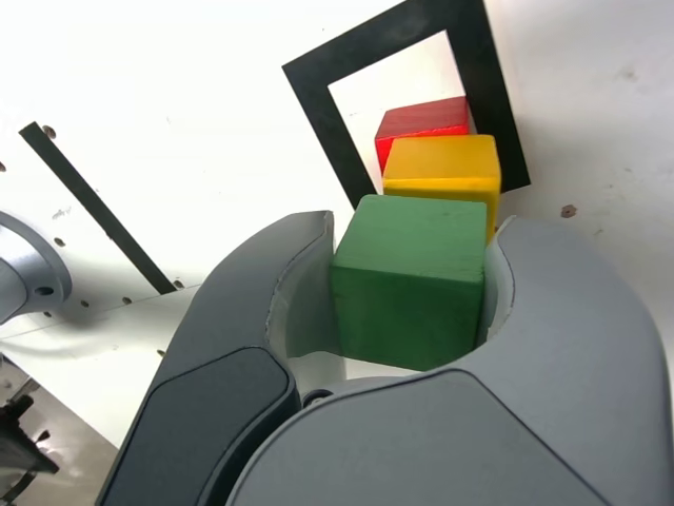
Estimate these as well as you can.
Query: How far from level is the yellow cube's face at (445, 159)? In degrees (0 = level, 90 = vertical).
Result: 87 deg
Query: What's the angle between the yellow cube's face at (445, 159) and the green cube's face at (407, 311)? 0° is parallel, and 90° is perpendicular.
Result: 81 deg
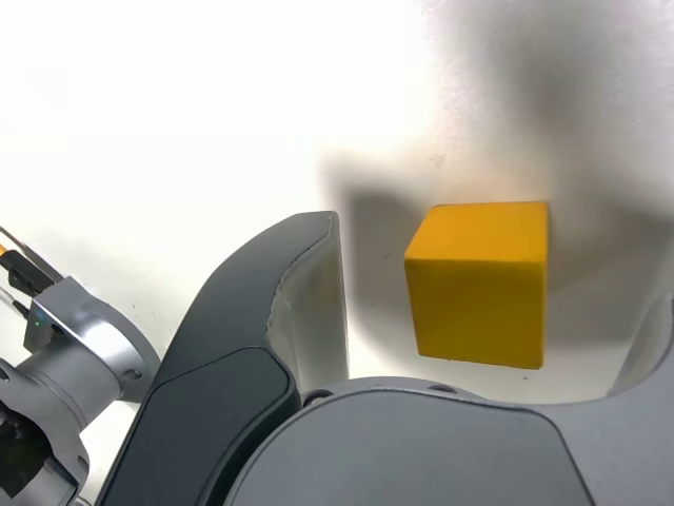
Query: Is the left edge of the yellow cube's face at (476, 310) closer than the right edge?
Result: No
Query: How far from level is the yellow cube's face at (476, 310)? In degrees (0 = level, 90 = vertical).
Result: 4 deg
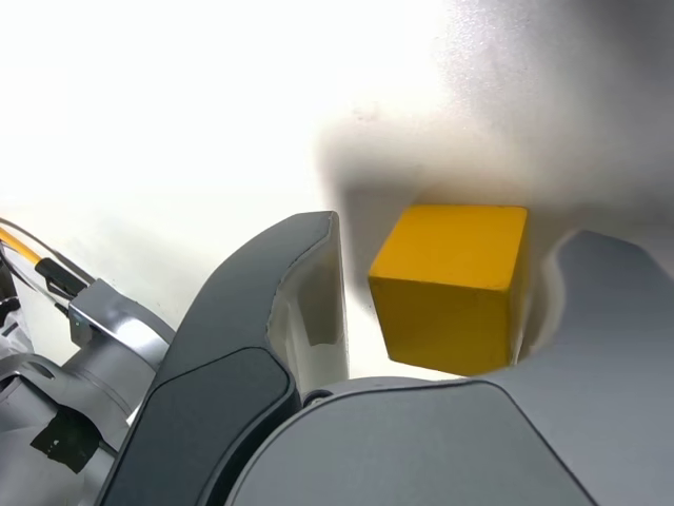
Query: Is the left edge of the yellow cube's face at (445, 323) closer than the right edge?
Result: No
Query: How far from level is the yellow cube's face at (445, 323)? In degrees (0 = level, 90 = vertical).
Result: 7 deg
